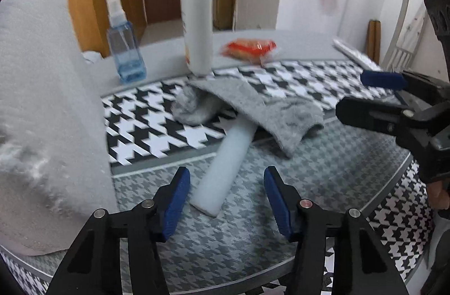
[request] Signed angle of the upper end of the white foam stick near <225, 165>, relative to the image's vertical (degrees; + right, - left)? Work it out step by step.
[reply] Ends: upper <249, 117>; lower <200, 211>
Result: 27
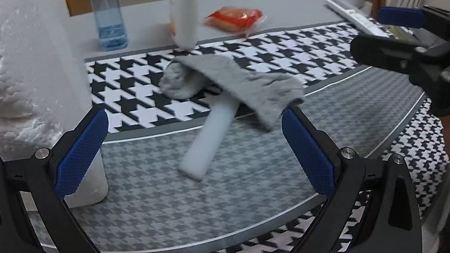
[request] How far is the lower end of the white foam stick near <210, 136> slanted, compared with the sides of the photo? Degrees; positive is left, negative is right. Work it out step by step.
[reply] Ends: lower <188, 176>; upper <230, 95>
Result: 27
